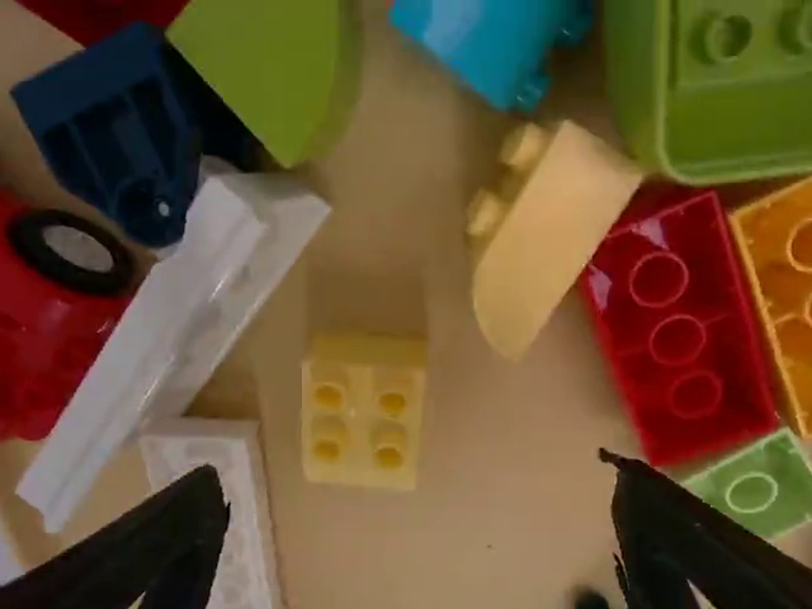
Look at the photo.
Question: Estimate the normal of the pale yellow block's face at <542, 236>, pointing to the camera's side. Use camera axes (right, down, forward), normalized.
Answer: x=-0.10, y=0.34, z=-0.93

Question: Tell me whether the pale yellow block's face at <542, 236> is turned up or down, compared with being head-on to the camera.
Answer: down

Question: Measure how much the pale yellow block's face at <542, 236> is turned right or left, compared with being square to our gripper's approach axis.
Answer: left by 5°

